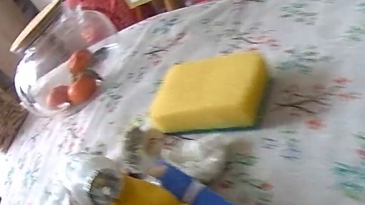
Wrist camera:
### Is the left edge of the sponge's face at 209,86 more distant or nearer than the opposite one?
more distant

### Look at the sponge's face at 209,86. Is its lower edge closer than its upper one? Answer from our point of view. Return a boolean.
true

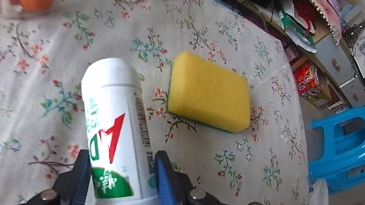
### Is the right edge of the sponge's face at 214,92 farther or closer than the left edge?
farther

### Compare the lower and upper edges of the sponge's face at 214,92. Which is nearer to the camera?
the lower edge

